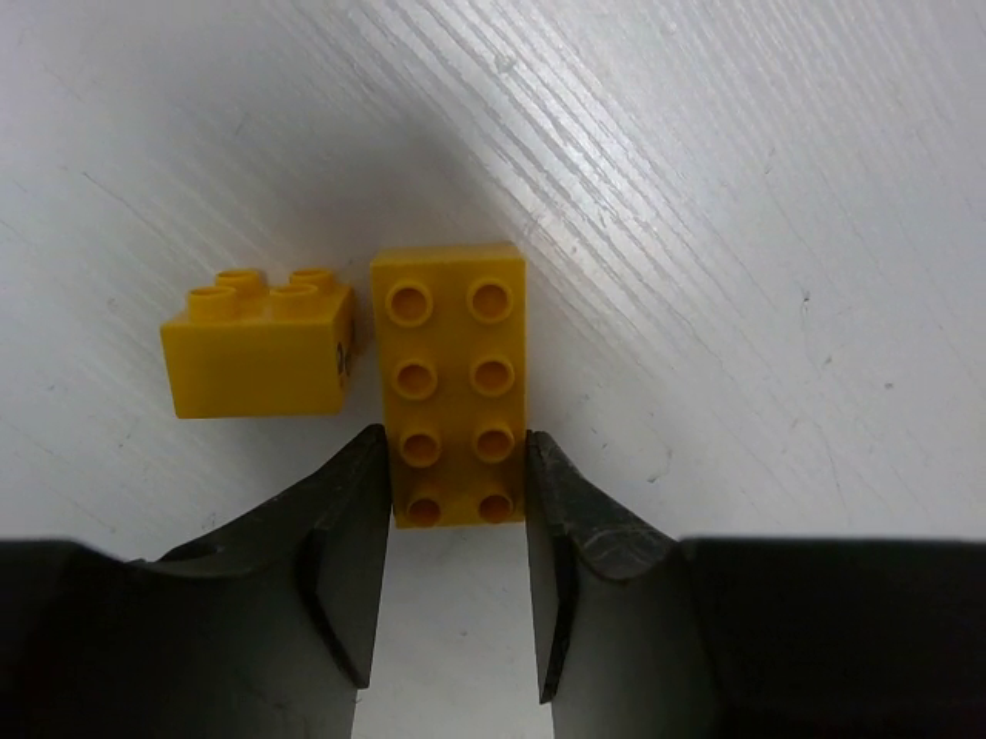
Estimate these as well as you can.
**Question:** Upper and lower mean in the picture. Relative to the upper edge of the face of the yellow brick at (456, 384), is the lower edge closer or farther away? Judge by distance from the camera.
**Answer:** farther away

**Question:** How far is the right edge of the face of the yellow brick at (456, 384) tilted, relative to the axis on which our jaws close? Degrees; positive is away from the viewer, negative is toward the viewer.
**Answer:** 2

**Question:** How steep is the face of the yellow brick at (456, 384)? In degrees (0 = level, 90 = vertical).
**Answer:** 2 deg

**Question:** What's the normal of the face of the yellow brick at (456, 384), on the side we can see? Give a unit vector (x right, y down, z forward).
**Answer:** x=0.04, y=0.34, z=-0.94

